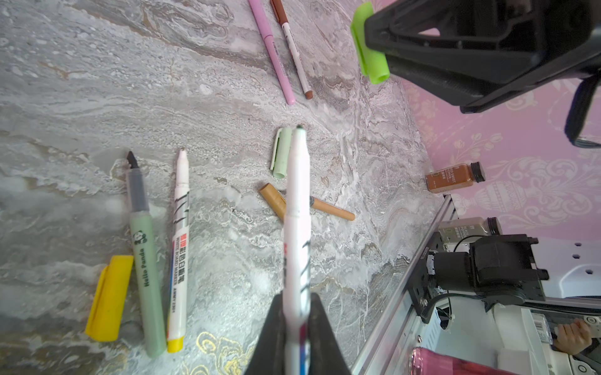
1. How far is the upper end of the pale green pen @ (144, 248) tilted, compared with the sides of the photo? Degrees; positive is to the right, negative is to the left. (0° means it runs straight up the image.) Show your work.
Ends: upper (131, 151); lower (157, 356)
Result: -7
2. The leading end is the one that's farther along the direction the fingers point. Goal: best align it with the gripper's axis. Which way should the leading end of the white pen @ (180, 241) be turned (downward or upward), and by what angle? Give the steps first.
Ends: upper (183, 148); lower (176, 352)
Axis, lower to upper (right, down, forward): x=-0.10, y=-0.97, z=0.24
Fingers: x=-0.02, y=-0.46, z=0.89
Result: turn it downward by 48°
